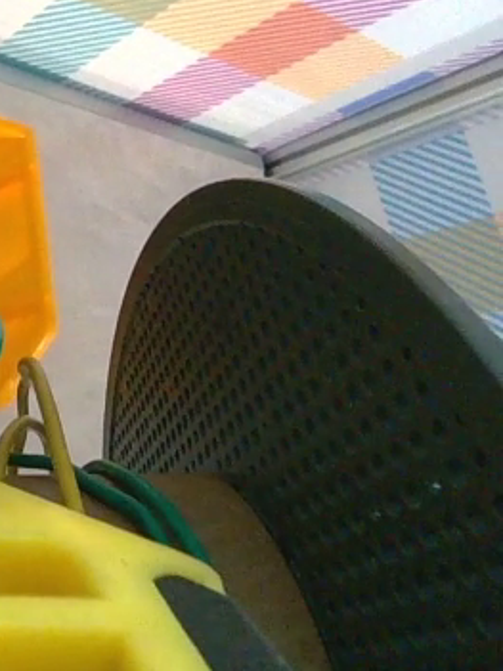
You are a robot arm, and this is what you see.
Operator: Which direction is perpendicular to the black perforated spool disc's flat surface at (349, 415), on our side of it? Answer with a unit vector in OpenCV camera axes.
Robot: (-0.84, 0.04, -0.54)
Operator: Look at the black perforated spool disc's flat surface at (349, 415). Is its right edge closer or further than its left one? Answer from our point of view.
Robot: Closer.
